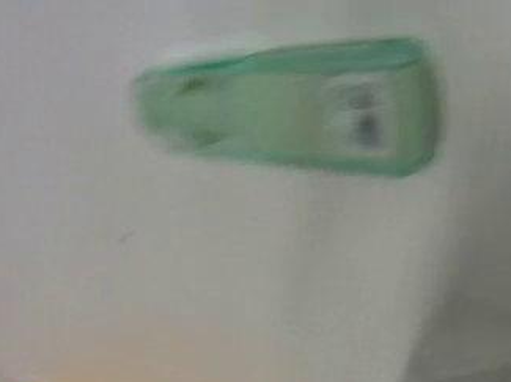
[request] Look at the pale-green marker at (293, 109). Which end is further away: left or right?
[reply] Left
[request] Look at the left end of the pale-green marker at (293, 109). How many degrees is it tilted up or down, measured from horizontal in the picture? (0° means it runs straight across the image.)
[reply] 0°
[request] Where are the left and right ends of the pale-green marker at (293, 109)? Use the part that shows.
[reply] (135, 108) and (439, 111)
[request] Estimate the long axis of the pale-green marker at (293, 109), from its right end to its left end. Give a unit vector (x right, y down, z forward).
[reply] x=-0.72, y=-0.04, z=0.69
